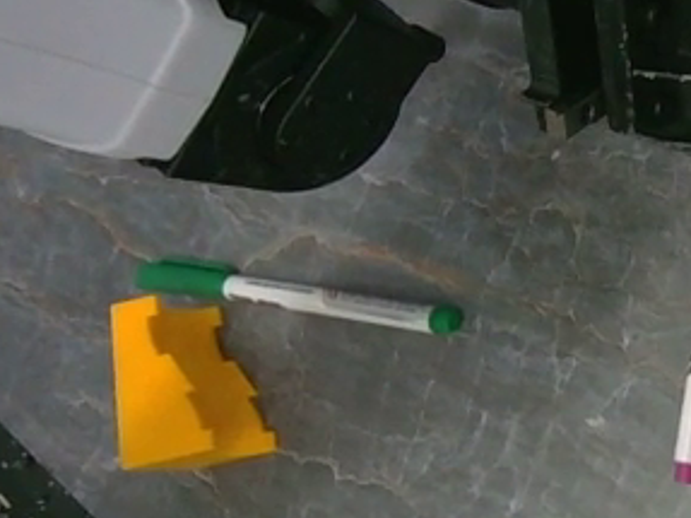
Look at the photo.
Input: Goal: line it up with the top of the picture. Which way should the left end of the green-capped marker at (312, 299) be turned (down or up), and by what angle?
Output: Turn it 10° down
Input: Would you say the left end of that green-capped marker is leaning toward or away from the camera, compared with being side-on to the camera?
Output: Away from the camera
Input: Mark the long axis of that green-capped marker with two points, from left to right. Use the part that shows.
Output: (138, 269) and (462, 326)
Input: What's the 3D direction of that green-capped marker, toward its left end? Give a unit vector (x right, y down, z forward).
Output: [-0.75, -0.13, 0.65]
